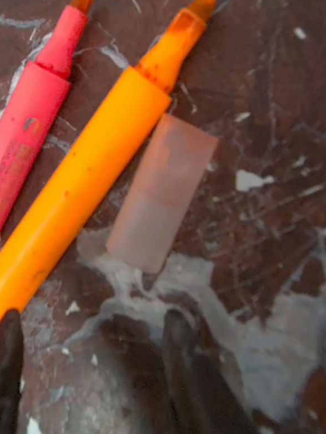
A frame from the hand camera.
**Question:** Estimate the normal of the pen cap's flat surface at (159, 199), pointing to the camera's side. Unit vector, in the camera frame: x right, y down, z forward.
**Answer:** [-0.27, 0.09, -0.96]

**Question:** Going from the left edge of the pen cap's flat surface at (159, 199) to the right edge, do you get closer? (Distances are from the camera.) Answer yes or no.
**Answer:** Yes.

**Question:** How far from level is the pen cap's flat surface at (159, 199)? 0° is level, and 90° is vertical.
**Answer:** 1 deg.

